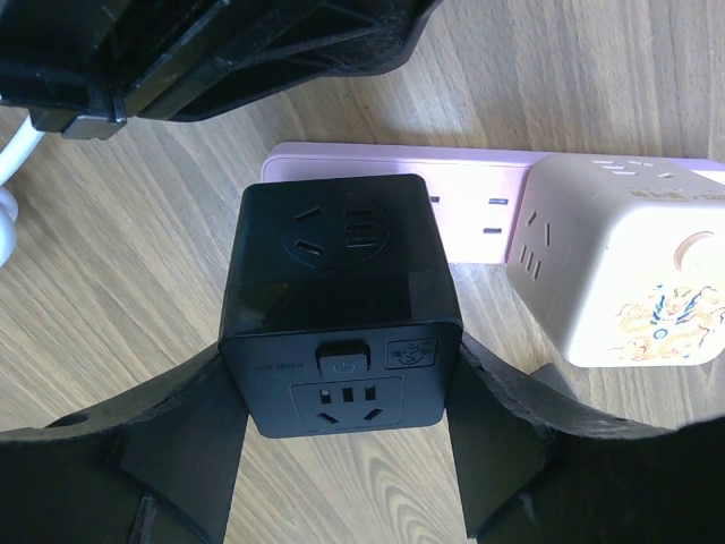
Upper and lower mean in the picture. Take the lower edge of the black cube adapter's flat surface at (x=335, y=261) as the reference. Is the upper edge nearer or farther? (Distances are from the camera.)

farther

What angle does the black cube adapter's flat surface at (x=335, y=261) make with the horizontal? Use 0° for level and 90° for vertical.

68 deg

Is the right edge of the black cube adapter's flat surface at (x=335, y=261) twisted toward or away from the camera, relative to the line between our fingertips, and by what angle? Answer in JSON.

{"direction": "toward", "degrees": 1}

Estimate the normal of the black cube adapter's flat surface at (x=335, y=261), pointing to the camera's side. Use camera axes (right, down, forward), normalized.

[-0.04, -0.65, -0.76]

